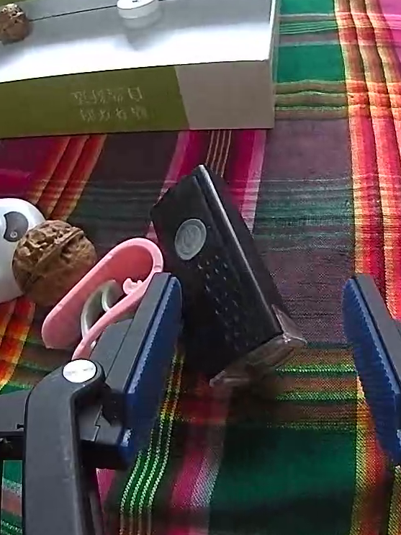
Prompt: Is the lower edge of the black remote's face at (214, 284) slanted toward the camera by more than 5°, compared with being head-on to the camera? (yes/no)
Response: yes

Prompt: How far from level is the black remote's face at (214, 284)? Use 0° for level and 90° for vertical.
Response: 30°

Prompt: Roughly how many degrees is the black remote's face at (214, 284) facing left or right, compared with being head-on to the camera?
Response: 38° left

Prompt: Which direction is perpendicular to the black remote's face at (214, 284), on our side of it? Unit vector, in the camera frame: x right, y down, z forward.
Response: (-0.62, -0.23, -0.75)

